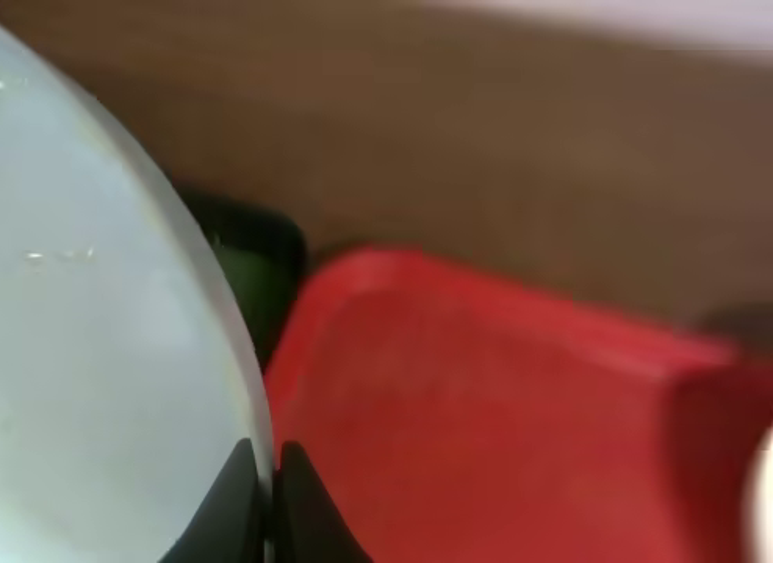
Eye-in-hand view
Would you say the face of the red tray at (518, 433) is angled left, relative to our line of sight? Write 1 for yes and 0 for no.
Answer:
0
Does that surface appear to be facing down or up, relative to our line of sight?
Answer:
Up
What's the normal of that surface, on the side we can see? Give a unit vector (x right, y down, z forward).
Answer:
[0.14, -0.46, -0.87]
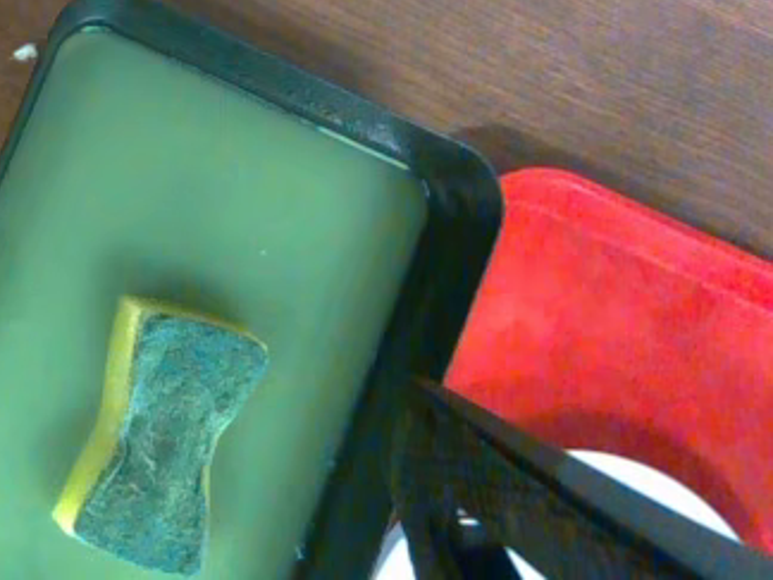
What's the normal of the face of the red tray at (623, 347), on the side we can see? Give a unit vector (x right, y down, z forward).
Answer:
[0.53, 0.10, -0.84]
